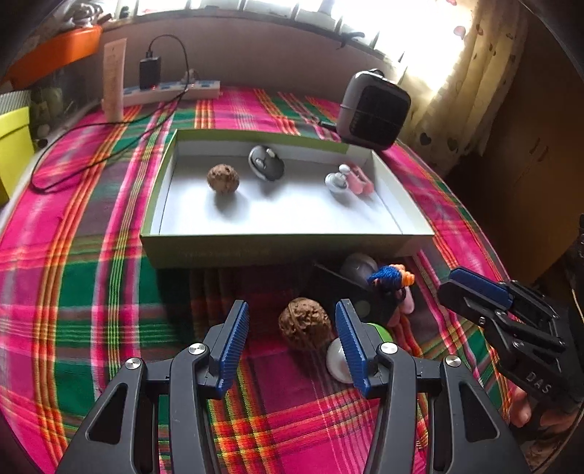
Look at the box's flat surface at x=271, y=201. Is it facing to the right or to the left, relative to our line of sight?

Right

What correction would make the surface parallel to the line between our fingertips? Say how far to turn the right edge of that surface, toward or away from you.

Turn it 14 degrees toward me

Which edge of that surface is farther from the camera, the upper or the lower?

Upper

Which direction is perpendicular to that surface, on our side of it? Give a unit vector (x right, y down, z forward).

x=0.26, y=-0.61, z=-0.75

